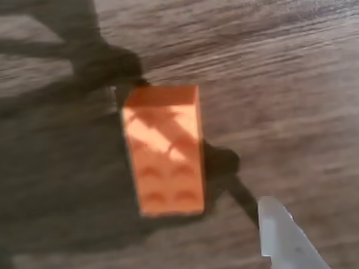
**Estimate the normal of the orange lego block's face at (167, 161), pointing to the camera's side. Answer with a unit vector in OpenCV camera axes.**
(-0.05, 0.52, -0.85)

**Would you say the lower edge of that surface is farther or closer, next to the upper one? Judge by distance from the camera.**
farther

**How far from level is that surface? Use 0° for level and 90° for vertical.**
1°

